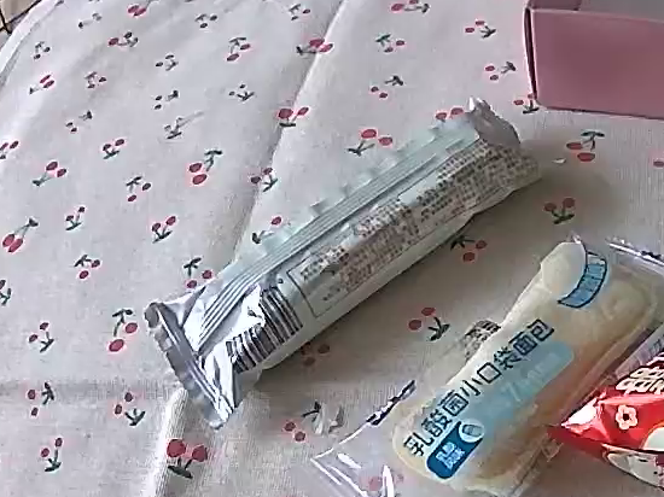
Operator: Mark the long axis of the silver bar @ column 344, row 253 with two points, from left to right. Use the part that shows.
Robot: column 178, row 381 and column 517, row 133
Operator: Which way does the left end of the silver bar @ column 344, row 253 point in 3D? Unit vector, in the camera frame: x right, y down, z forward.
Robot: [-0.80, 0.57, -0.16]
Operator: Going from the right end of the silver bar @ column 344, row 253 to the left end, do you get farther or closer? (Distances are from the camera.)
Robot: Closer
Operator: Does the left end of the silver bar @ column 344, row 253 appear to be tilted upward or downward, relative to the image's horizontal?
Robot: Down
